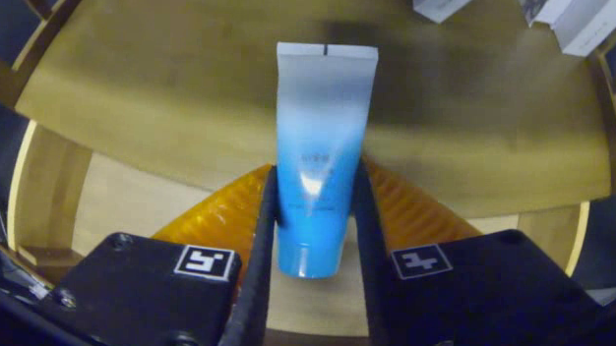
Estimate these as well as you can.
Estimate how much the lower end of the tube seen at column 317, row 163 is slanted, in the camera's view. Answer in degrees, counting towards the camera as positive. -22
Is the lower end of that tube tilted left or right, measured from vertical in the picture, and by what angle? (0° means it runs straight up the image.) Left by 6°
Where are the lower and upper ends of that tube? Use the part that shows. column 305, row 277 and column 328, row 44
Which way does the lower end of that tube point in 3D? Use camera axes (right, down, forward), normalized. (-0.08, 0.94, 0.34)
